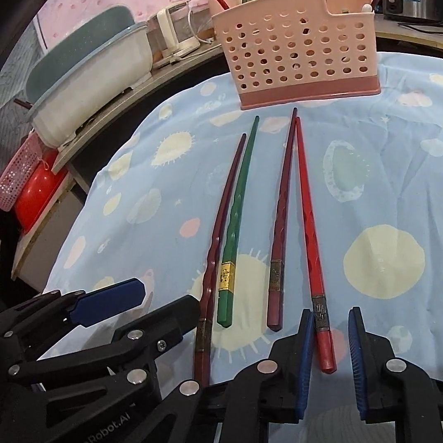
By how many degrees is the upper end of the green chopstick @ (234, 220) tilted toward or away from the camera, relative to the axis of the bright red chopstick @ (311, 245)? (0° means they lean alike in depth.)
0°
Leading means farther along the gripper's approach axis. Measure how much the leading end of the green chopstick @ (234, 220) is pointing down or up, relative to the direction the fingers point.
Up by 41°
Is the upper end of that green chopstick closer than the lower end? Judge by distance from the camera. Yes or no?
No
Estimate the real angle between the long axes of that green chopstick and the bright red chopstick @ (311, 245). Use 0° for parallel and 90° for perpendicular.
1°
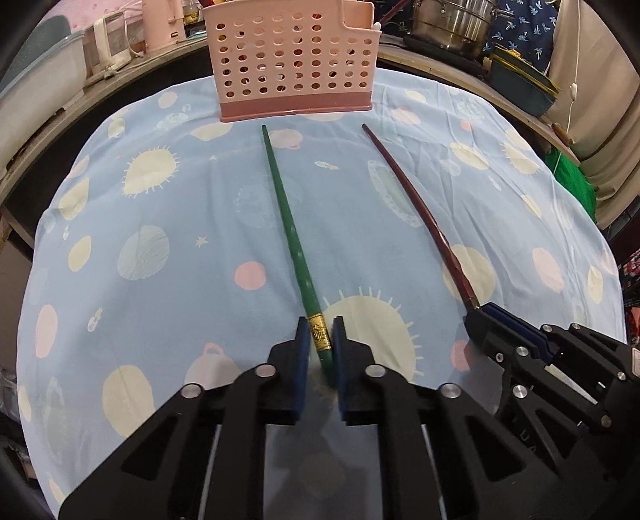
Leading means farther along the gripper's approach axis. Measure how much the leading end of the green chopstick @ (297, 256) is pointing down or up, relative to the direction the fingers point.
Up by 45°
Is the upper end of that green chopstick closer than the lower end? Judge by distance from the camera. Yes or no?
No
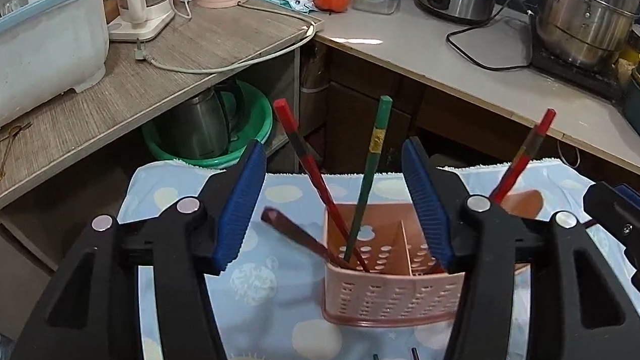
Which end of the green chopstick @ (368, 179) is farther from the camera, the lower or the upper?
Lower
